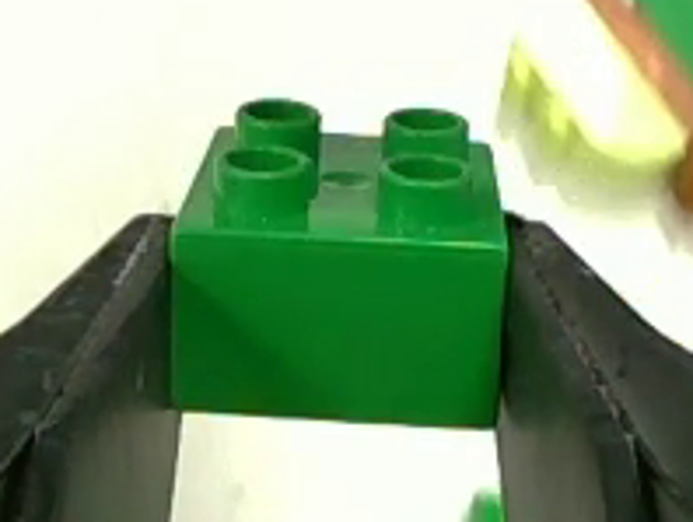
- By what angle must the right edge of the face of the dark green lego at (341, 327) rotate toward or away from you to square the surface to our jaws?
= Turn it away from me by 3 deg
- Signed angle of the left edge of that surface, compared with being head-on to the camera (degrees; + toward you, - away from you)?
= -4
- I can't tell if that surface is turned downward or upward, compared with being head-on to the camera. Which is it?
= Down
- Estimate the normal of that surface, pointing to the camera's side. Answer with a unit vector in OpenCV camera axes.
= x=-0.06, y=0.41, z=-0.91
